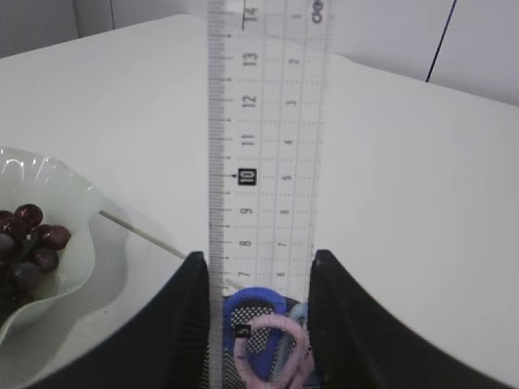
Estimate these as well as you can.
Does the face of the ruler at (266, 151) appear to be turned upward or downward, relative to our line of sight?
Down
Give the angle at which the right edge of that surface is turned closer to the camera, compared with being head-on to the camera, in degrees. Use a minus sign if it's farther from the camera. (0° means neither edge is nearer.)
-4
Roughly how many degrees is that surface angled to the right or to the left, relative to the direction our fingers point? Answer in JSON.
{"direction": "right", "degrees": 2}
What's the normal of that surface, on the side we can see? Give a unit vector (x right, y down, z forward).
[0.05, 0.29, -0.96]
